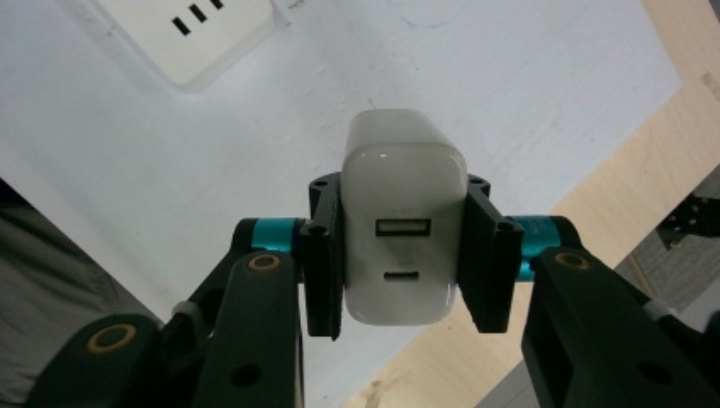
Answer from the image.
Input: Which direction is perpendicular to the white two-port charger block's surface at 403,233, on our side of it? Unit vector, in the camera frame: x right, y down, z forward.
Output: [0.02, 0.33, -0.94]
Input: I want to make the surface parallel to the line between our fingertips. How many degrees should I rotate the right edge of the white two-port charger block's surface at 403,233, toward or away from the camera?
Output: turn it 1° toward the camera
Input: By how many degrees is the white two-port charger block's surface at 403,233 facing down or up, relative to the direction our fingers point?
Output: 1° down
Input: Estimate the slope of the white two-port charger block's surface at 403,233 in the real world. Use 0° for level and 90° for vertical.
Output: 16°
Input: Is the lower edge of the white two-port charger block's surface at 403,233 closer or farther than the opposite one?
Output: farther
